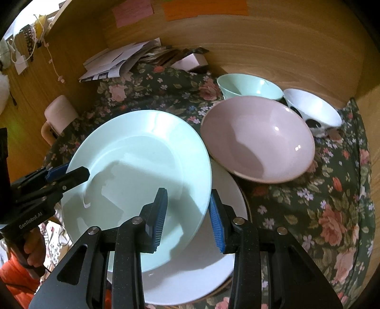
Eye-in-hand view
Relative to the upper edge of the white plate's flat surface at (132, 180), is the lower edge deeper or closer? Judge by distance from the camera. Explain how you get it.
Normal (right, down, forward): [-0.16, -0.50, -0.85]
Result: closer
